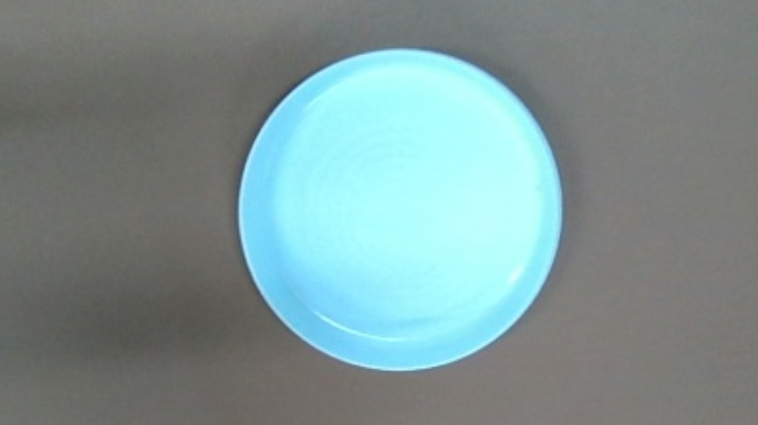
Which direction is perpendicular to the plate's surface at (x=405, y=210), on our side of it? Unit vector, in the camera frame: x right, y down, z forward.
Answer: x=-0.01, y=0.27, z=-0.96
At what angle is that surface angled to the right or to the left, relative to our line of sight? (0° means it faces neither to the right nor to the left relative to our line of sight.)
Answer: 1° to the right.
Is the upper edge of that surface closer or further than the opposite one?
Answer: Closer.
